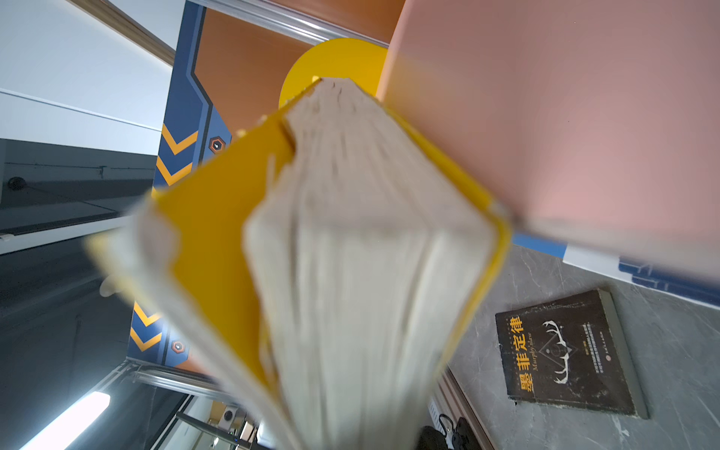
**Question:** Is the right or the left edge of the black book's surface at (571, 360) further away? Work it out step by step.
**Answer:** Normal (right, down, forward): (-0.96, -0.25, -0.10)
Result: the left edge

